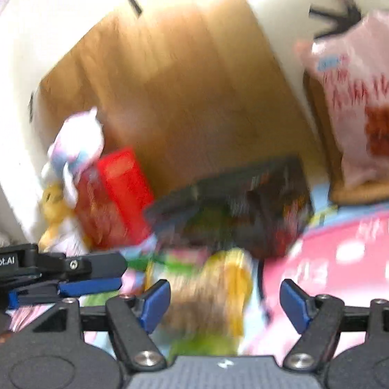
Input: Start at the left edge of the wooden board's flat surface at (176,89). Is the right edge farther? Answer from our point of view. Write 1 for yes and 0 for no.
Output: 0
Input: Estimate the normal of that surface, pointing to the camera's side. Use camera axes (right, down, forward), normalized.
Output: x=-0.49, y=0.39, z=-0.78
